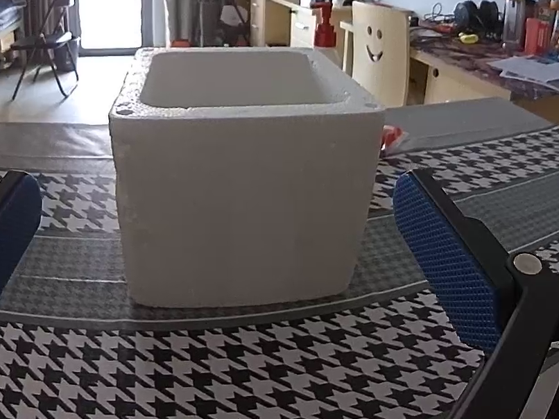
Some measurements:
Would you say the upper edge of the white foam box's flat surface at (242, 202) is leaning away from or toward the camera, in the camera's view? Toward the camera
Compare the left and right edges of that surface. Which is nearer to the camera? The left edge
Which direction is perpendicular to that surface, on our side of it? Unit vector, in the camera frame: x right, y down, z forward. x=0.20, y=0.57, z=-0.80
